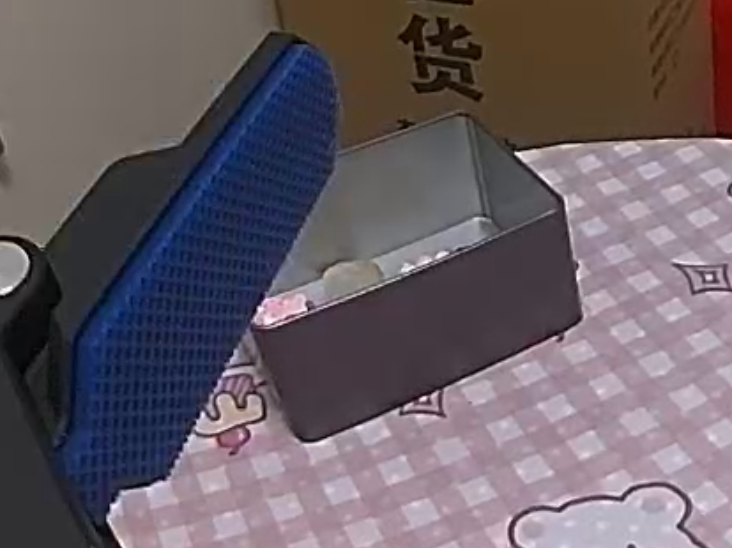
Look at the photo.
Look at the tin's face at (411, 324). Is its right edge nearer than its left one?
no
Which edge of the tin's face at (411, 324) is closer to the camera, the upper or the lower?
upper
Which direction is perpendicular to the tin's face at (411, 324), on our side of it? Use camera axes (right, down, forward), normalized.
x=0.41, y=0.52, z=-0.75
